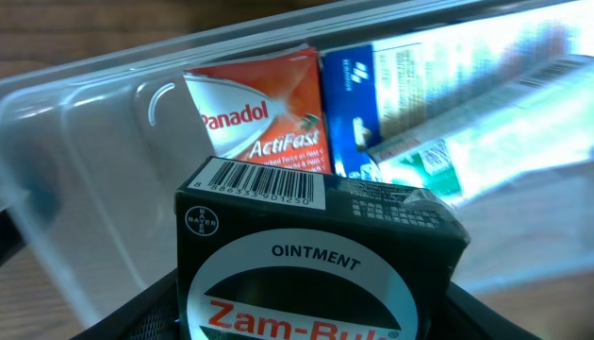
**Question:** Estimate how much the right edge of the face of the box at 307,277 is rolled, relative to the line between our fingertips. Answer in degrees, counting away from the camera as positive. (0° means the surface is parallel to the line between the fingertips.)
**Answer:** -5

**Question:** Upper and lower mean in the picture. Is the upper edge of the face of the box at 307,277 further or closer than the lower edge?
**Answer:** closer

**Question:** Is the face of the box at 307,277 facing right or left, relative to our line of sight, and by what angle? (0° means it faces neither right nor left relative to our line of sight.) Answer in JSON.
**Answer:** {"direction": "left", "degrees": 4}

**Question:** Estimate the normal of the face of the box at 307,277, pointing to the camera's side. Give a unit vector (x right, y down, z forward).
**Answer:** (-0.08, 0.33, -0.94)

